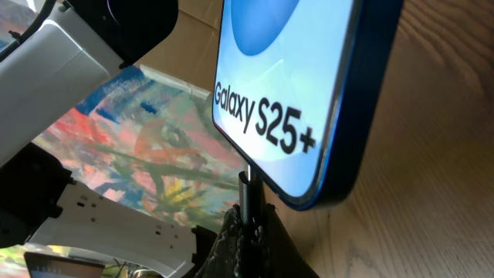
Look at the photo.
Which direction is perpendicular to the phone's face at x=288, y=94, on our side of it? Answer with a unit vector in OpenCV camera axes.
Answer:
(-0.92, -0.08, -0.40)
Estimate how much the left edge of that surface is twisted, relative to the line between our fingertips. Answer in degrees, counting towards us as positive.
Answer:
-67
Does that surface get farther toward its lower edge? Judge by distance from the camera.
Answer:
nope
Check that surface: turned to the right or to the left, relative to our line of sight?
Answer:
to the left
